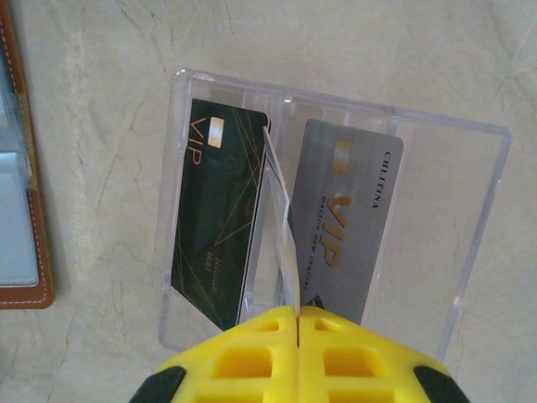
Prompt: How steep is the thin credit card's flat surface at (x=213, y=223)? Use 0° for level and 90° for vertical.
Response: 34 degrees.

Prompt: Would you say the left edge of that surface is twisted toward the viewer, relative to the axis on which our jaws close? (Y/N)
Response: N

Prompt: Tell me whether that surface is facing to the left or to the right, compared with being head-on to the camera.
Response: To the left.

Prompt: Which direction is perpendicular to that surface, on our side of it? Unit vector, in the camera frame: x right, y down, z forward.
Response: (-0.57, 0.05, -0.82)

